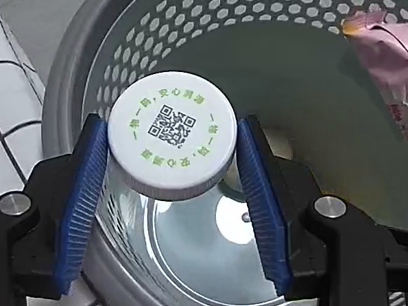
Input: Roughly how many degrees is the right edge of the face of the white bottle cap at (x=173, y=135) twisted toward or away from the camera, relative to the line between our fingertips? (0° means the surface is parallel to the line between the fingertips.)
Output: toward the camera by 2°
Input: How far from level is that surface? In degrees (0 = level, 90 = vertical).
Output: 1°
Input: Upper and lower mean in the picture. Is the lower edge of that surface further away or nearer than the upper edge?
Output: nearer
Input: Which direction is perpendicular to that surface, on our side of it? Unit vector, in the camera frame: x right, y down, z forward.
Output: [0.05, -0.36, -0.93]
